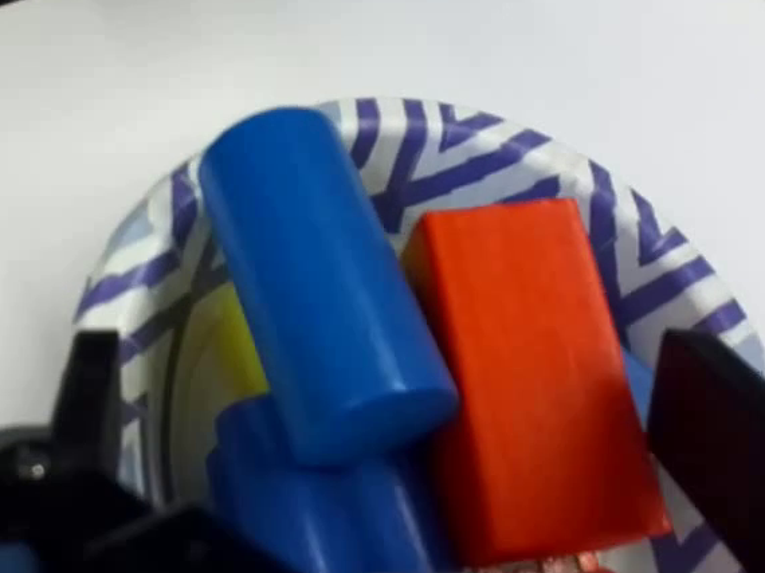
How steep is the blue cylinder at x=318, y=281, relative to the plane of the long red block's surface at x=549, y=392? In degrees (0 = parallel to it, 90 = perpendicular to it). 5 degrees
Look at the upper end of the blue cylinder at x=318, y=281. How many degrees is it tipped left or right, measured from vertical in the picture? 21 degrees left
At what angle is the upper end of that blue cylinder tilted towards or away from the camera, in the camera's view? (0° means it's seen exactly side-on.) 27 degrees away from the camera
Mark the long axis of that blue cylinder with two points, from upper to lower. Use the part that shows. x=255, y=115 and x=383, y=453
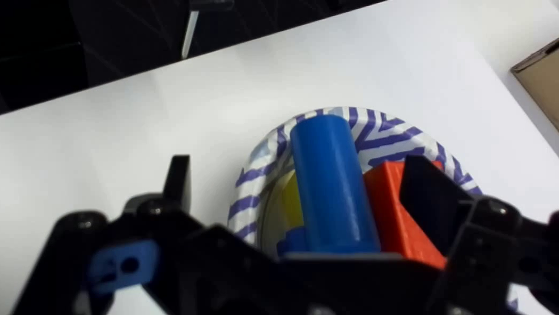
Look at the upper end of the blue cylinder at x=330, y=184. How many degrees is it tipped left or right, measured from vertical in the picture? 12 degrees left
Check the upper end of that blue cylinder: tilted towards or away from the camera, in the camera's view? away from the camera
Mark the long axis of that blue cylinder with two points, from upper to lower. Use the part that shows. x=316, y=116 and x=345, y=256
